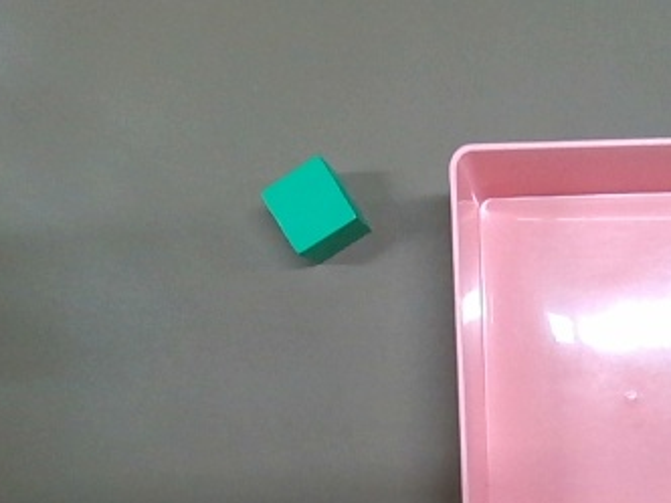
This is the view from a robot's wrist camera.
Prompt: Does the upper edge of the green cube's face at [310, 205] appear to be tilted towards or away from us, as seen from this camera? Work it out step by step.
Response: Normal (right, down, forward): (-0.25, -0.14, -0.96)
Result: away from us

